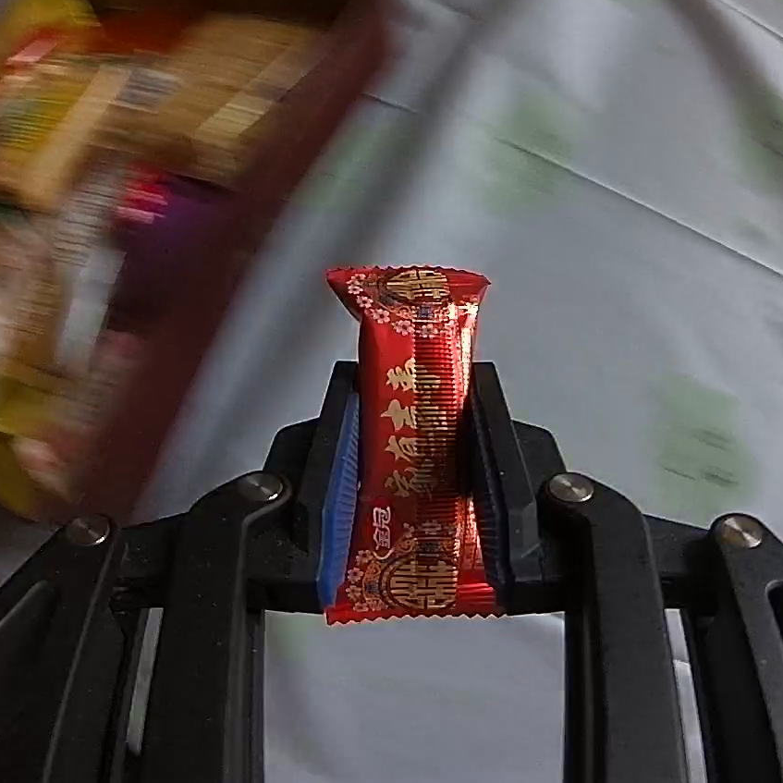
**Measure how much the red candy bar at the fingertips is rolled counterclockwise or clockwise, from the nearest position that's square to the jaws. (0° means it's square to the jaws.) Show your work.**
Ends: upper 413,266; lower 413,623
Axis, lower to upper (right, down, forward): [0.01, -1.00, 0.06]
Fingers: [0.03, -0.52, 0.85]
Result: 0 deg.

